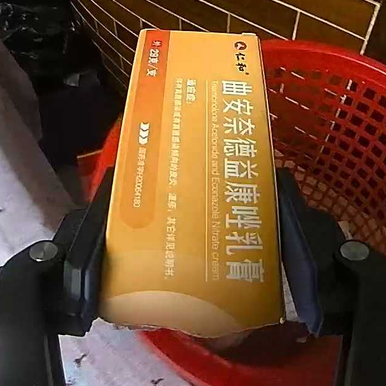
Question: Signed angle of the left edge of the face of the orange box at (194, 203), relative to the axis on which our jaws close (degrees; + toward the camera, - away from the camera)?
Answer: 6

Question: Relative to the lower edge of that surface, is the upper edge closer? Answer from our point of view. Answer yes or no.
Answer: No.

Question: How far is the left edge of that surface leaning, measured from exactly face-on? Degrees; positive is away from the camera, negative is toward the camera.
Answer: -7

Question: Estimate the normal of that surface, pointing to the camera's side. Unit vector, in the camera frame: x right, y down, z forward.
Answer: x=0.10, y=-0.44, z=-0.89

